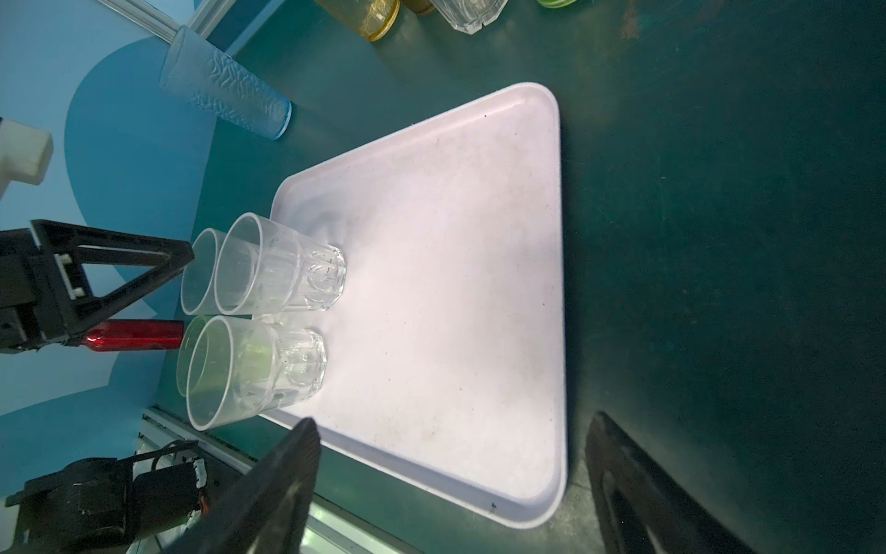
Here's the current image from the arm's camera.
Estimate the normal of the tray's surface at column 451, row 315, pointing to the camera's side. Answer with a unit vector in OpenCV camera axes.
[-0.58, -0.15, -0.80]
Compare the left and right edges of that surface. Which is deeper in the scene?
Left
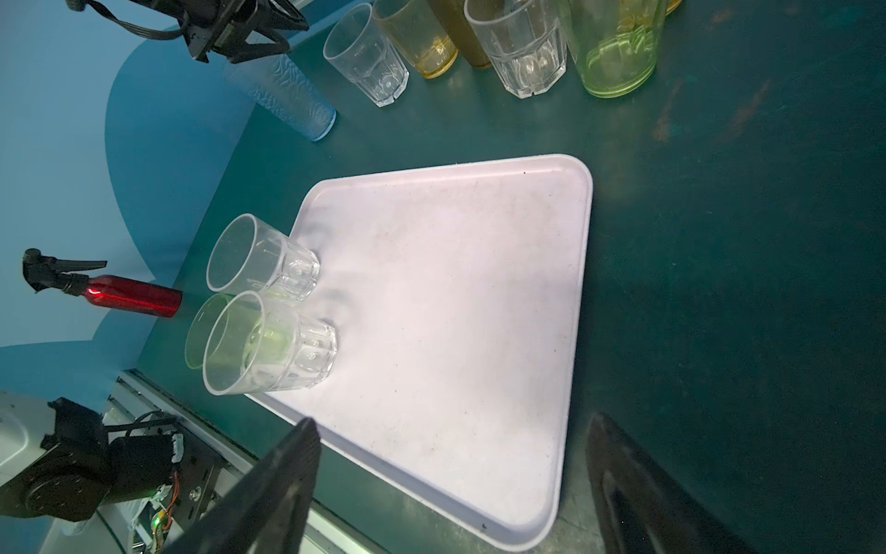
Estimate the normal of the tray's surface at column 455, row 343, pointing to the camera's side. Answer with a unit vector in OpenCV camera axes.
[-0.49, -0.31, -0.81]
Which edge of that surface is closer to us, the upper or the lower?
Lower
